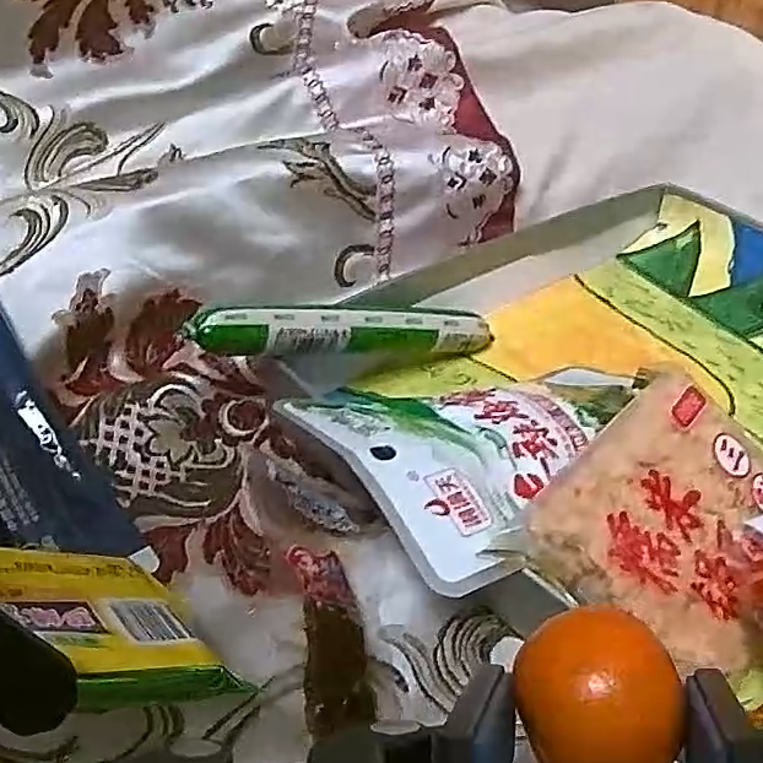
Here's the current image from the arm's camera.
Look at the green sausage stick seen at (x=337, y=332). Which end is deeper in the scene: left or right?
right

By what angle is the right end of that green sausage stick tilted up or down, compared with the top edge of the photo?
1 degree down

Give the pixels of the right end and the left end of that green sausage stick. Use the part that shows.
(x=491, y=336) and (x=184, y=331)

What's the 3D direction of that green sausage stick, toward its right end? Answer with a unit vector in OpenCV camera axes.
x=0.76, y=-0.02, z=0.64

